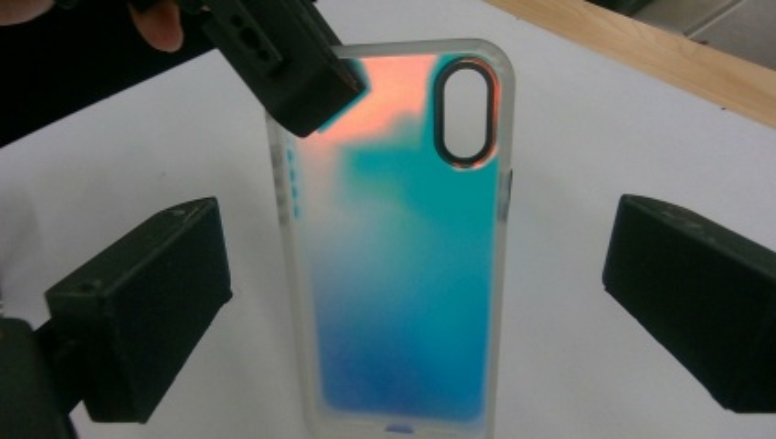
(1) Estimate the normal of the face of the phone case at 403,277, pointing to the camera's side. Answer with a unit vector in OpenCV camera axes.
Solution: x=-0.13, y=0.30, z=-0.94
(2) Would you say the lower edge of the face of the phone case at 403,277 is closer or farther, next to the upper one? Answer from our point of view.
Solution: farther
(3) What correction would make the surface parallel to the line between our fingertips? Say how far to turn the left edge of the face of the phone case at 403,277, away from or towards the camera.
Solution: turn it 8 deg towards the camera
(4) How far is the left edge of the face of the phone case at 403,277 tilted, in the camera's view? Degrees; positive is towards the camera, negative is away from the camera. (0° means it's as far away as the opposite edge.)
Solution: -6
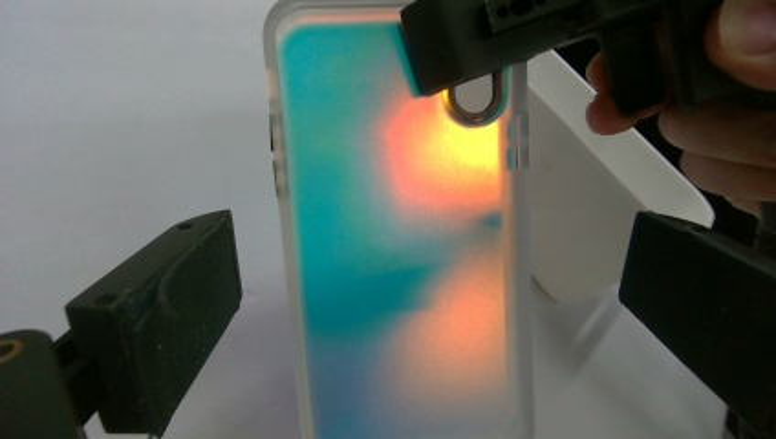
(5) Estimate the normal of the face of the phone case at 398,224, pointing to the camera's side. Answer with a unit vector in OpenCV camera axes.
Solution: x=0.12, y=0.10, z=-0.99
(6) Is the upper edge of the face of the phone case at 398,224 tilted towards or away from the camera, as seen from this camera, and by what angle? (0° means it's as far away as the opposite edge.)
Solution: 6 deg towards
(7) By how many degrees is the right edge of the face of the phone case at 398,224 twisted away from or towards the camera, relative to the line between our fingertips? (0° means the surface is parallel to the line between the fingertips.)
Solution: 7 deg away
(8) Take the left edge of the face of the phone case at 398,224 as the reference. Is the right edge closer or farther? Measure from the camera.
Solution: farther
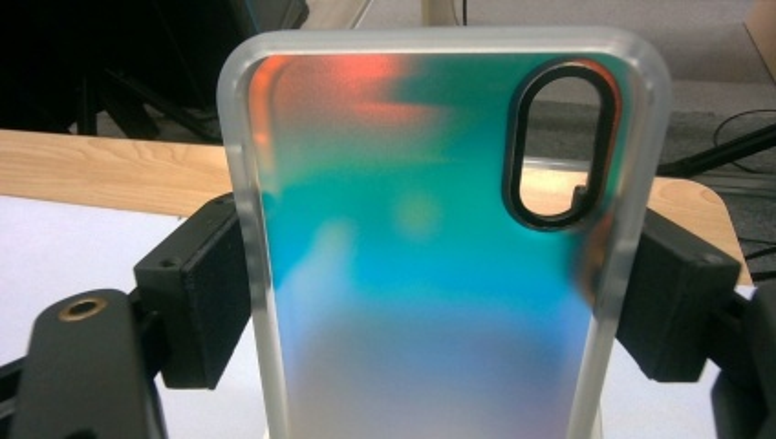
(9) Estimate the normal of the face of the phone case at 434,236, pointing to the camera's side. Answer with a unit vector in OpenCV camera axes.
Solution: x=-0.07, y=0.39, z=-0.92
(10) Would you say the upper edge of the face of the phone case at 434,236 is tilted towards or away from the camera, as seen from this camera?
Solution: towards
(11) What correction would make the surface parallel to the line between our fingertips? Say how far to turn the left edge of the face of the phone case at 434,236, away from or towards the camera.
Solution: turn it 4 deg towards the camera
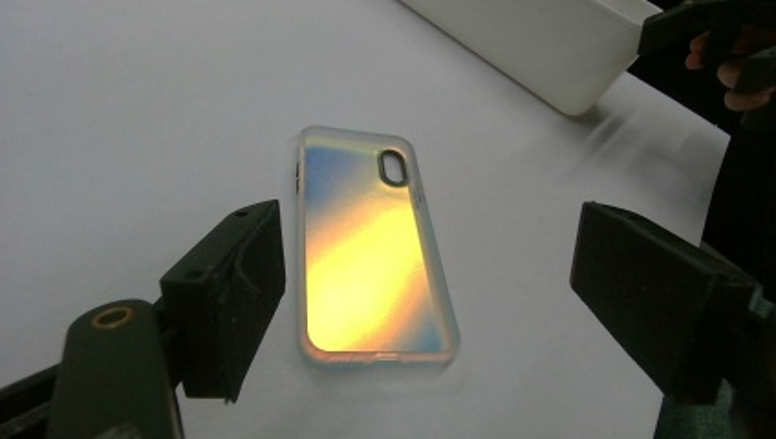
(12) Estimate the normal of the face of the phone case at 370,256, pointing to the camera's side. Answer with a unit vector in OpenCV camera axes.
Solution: x=0.29, y=-0.62, z=-0.73
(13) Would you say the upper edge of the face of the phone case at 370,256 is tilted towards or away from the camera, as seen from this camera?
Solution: away
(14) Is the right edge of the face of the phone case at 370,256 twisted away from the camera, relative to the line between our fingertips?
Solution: yes
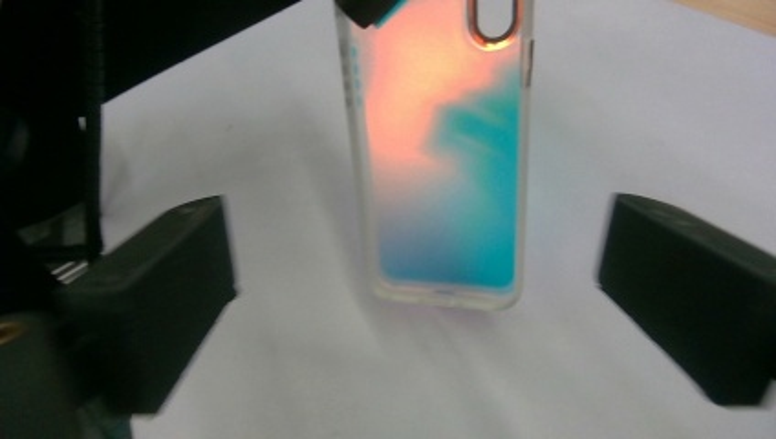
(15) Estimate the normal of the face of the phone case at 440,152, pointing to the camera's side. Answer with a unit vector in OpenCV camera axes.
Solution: x=-0.27, y=0.40, z=-0.88
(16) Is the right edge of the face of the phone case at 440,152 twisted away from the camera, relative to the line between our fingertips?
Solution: no
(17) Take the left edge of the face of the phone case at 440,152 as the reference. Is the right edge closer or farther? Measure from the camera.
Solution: closer
